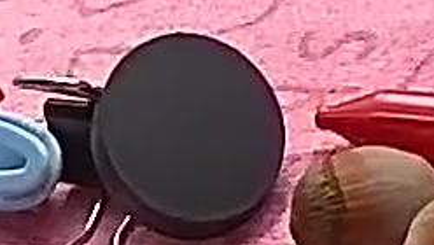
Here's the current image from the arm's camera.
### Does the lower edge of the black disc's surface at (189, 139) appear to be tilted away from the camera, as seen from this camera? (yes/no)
No

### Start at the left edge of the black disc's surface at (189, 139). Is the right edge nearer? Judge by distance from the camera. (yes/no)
No

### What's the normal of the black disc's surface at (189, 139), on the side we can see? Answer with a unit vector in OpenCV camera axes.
(0.27, -0.41, -0.87)

